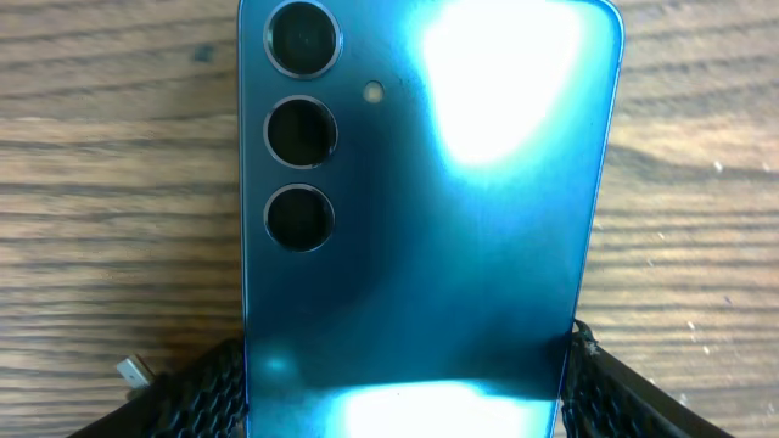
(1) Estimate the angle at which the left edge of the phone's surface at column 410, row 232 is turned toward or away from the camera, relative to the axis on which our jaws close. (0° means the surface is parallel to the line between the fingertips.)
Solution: Toward the camera by 2 degrees.
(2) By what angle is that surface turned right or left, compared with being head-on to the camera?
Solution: Right by 5 degrees.
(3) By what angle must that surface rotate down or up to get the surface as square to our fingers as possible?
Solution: Turn it down by 14 degrees.
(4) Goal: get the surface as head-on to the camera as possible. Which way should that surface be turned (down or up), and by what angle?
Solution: Turn it up by 14 degrees.
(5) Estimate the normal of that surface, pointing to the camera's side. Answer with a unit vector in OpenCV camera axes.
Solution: [0.04, 0.20, -0.98]
